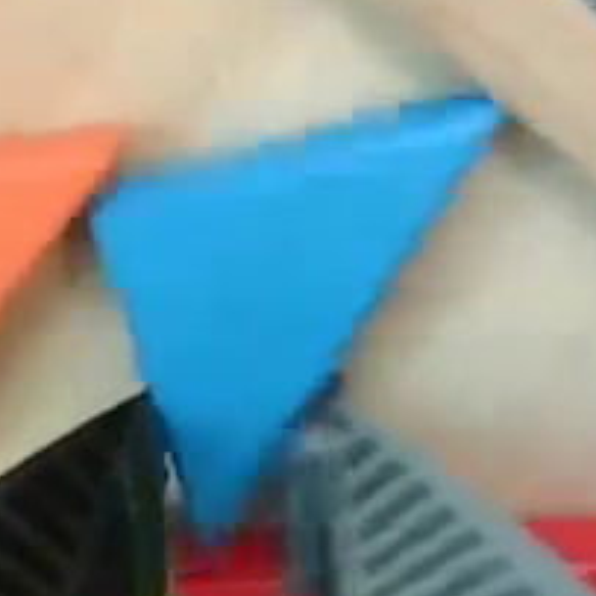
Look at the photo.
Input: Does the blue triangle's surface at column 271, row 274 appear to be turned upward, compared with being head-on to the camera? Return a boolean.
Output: False
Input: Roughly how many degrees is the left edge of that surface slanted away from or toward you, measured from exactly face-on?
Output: 3° away.
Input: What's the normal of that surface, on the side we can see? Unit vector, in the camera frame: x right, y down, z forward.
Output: (-0.04, 0.43, -0.90)
